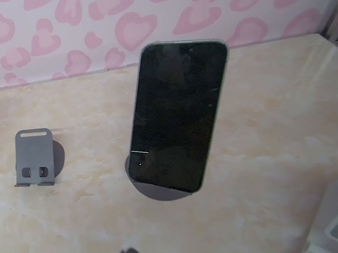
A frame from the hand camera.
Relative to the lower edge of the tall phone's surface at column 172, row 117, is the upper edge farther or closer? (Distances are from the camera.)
closer
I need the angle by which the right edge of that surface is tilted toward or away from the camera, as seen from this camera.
away by 1 degree
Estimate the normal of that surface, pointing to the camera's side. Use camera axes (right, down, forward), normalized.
[0.01, 0.23, -0.97]
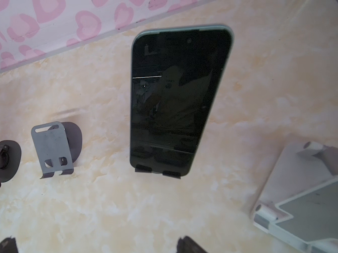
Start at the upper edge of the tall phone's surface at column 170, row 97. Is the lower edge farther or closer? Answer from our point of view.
farther
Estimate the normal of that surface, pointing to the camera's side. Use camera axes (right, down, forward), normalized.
[-0.01, 0.56, -0.83]
